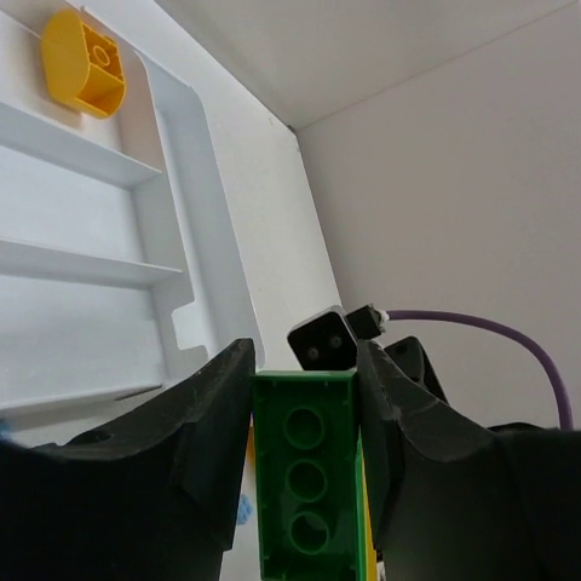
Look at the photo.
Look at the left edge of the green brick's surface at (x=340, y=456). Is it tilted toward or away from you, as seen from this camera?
Away

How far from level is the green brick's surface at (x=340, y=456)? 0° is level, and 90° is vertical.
81°

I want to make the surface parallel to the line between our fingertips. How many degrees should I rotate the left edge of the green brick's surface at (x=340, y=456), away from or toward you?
Turn it toward me by 10°

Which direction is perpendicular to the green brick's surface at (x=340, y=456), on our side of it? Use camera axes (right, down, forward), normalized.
(-0.27, -0.12, -0.96)

